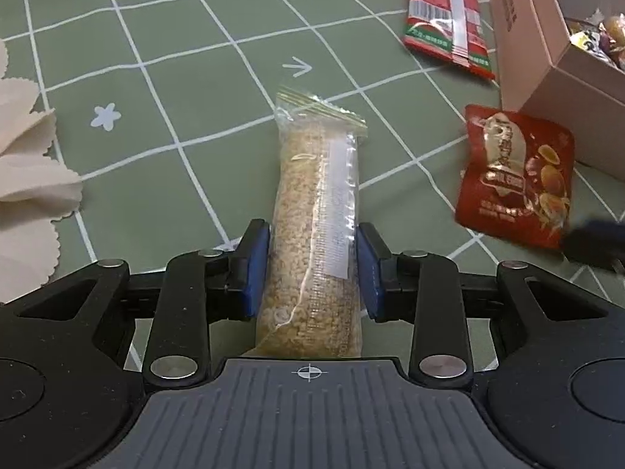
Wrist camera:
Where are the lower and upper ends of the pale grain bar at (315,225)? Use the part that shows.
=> (306,359) and (323,89)
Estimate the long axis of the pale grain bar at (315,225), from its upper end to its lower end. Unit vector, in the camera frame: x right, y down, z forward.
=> [-0.06, 0.82, -0.57]
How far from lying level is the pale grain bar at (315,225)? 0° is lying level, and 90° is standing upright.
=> 7 degrees.
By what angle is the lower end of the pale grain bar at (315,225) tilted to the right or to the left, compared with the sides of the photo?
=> 4 degrees to the left.
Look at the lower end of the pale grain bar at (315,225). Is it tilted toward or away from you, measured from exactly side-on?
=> Toward me.
